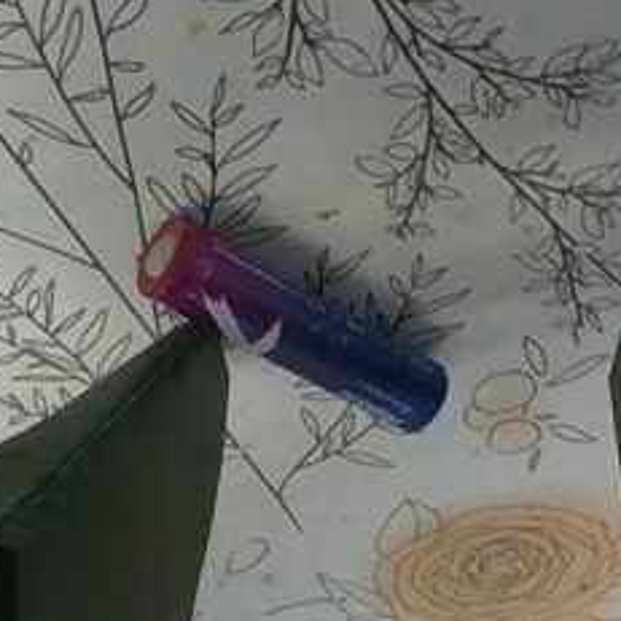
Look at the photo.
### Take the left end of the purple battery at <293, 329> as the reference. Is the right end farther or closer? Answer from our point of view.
farther

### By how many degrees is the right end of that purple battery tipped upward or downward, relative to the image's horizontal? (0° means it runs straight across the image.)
down by 29 degrees

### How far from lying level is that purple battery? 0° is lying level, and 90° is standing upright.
4 degrees

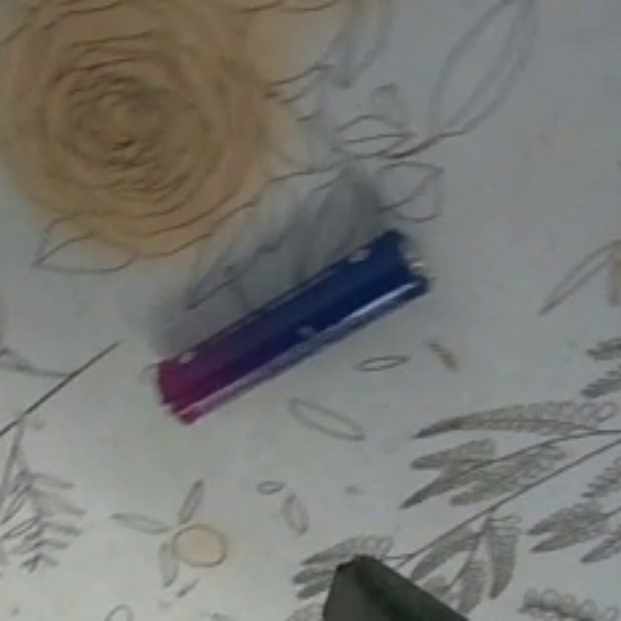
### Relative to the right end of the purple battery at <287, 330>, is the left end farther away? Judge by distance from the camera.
yep

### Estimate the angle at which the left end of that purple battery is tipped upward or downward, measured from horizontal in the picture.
down by 29 degrees

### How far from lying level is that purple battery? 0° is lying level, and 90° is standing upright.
1 degree

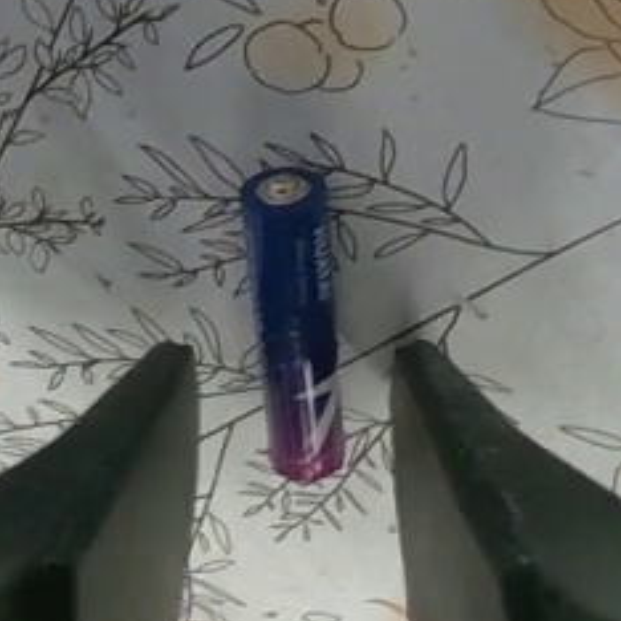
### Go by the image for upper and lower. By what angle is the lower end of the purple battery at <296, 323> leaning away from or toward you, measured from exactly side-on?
away by 38 degrees

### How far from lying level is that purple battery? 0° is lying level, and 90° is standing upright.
2 degrees

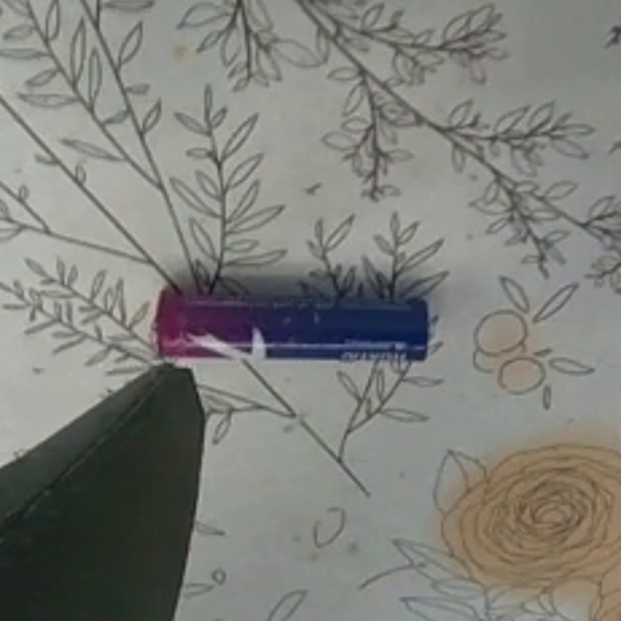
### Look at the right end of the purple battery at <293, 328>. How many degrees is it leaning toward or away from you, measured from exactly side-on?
0 degrees

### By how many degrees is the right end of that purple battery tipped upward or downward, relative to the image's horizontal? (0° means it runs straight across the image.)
down by 1 degree

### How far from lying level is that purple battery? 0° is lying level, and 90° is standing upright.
1 degree

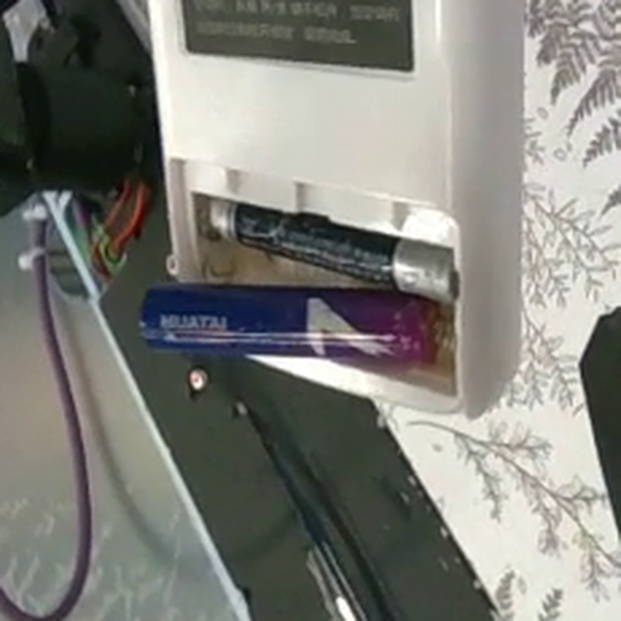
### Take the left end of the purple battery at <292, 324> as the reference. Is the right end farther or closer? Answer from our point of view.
closer

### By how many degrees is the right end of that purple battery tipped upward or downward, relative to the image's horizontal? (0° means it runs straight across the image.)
down by 3 degrees

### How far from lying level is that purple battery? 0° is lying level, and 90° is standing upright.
31 degrees

